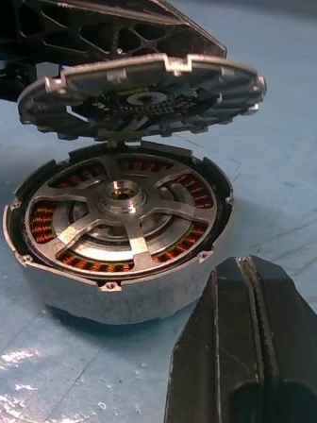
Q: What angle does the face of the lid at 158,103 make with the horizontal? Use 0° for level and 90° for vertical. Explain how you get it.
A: Normal (right, down, forward): (0.11, 0.99, -0.01)
Up: (-0.04, -0.75, -0.66)
Result: 42 degrees.
